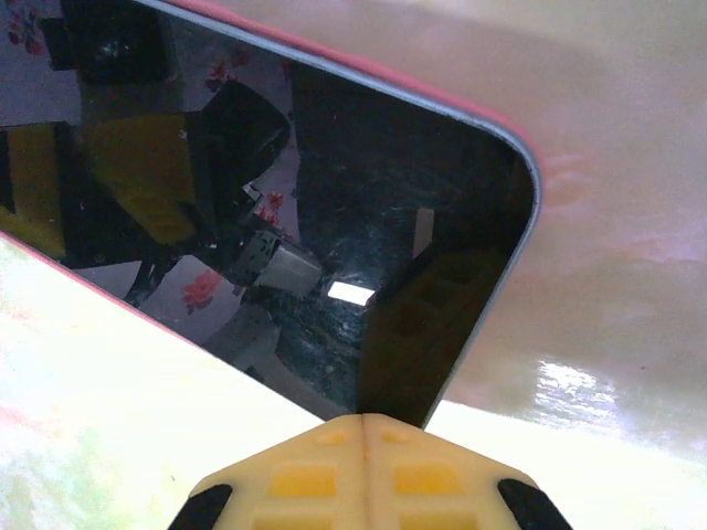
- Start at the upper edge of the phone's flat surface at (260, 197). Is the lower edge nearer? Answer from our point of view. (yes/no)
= no
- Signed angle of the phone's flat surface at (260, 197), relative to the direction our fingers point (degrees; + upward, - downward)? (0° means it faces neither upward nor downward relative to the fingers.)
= 9
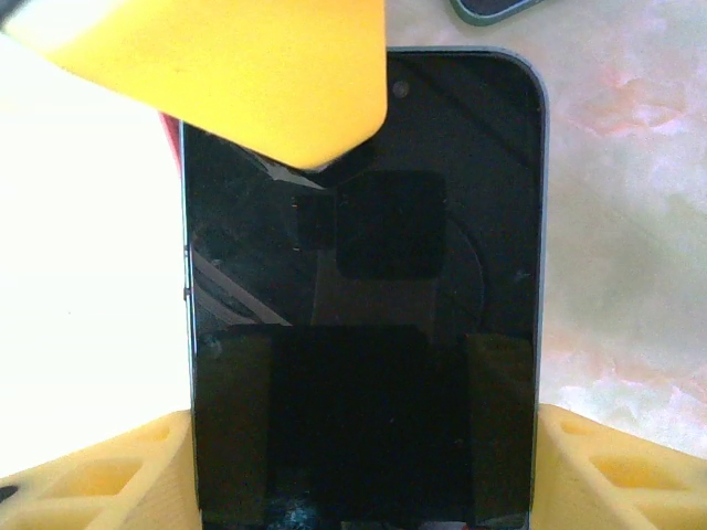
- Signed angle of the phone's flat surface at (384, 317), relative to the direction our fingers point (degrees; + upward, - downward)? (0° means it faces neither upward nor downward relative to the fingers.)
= 22
